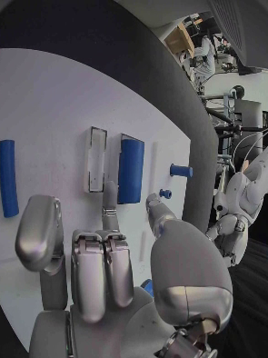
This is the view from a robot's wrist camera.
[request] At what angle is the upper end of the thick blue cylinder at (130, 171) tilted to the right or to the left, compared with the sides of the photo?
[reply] to the right by 4°
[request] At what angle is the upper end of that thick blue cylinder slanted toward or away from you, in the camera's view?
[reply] toward me by 1°
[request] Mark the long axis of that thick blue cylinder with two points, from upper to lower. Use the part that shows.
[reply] (133, 139) and (128, 203)
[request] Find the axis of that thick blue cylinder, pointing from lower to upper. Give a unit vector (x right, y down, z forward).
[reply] x=0.09, y=-0.99, z=-0.05
